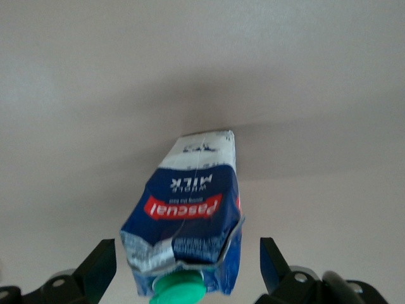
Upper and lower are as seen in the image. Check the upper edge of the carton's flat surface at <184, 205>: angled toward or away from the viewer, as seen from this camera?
away
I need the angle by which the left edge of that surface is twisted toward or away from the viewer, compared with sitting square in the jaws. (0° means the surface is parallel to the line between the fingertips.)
7 degrees away
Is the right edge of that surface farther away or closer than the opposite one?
closer
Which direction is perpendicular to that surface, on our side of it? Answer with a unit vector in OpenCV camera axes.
x=-0.13, y=-0.91, z=-0.39
